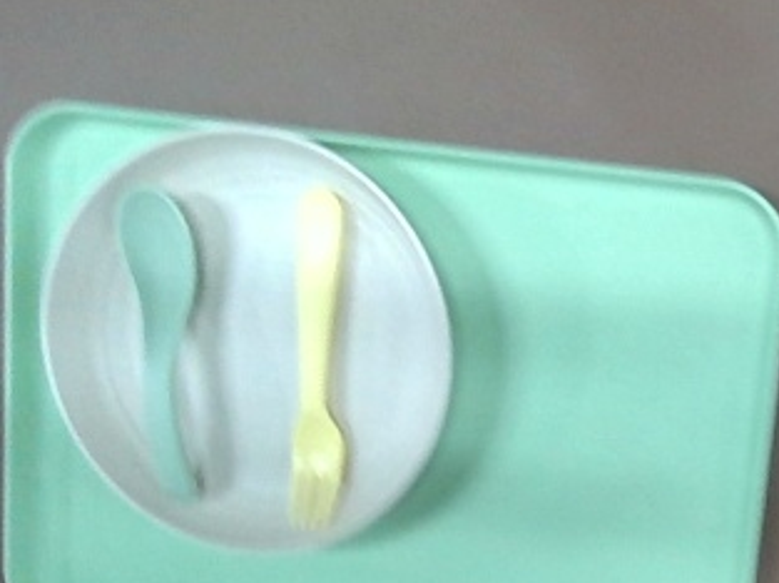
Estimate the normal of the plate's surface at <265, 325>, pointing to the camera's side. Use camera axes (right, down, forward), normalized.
[-0.44, 0.02, -0.90]

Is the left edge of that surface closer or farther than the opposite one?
Farther

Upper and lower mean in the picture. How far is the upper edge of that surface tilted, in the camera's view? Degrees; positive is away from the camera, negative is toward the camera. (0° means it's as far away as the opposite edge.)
-4

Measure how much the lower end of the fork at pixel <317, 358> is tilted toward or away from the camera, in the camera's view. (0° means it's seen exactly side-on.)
Away from the camera by 5 degrees

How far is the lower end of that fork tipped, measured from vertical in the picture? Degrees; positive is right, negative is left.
-1

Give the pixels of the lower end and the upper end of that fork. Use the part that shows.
<314, 529> and <320, 185>

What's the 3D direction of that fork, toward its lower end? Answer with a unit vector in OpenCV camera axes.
[-0.04, 1.00, 0.01]

